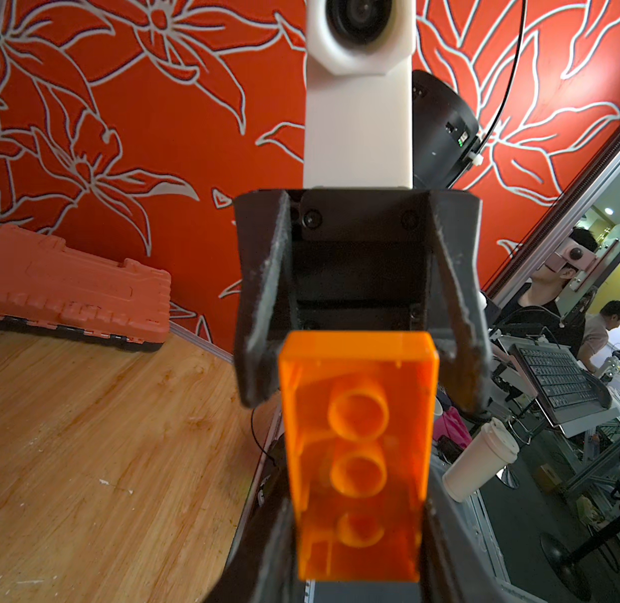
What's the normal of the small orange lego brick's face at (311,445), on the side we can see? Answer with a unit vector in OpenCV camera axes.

x=-0.12, y=0.28, z=-0.95

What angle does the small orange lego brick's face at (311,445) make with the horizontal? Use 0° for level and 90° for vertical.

83°

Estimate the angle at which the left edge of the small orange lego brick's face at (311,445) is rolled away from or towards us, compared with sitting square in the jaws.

1° towards us

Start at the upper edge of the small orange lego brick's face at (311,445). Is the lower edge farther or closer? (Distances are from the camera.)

Farther

